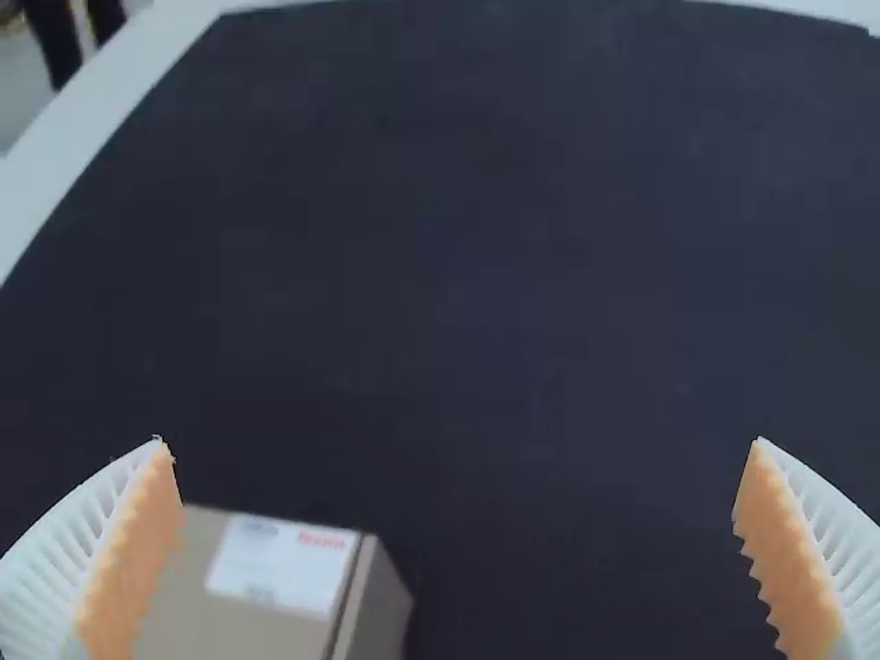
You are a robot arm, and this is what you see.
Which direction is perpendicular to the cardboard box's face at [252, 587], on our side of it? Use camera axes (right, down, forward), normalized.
(-0.19, -0.64, -0.75)
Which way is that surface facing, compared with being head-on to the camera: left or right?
left
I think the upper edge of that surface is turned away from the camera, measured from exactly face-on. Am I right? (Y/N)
Y
